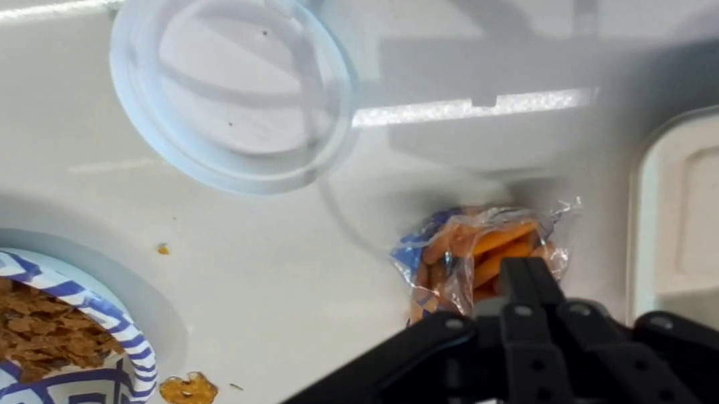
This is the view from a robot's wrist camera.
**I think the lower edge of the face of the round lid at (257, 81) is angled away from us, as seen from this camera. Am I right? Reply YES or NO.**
YES

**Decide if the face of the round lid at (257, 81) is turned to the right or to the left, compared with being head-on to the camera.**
Left

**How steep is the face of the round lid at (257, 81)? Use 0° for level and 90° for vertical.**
1 degree

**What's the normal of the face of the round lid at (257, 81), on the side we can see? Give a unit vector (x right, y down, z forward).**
x=-0.14, y=0.58, z=-0.80

